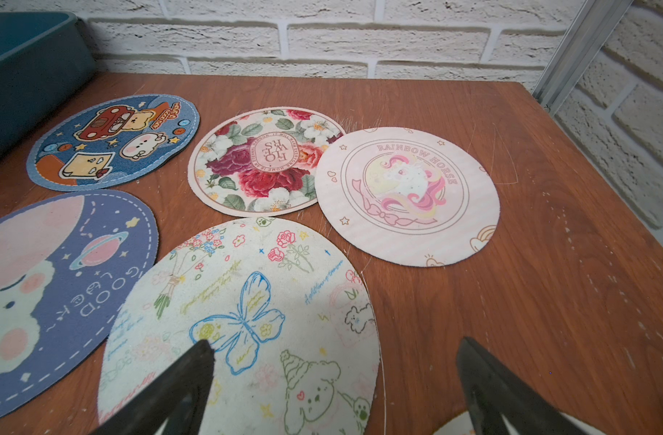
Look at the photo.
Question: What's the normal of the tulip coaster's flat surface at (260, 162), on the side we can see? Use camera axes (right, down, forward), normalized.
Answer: x=-0.03, y=-0.62, z=-0.79

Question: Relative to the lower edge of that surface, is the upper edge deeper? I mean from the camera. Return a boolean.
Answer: true

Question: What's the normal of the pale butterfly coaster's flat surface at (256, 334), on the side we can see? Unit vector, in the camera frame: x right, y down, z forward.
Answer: x=-0.04, y=-0.61, z=-0.79

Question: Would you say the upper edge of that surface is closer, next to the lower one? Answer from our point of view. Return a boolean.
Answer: false

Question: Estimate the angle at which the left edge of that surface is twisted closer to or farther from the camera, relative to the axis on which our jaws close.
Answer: 1 degree farther from the camera

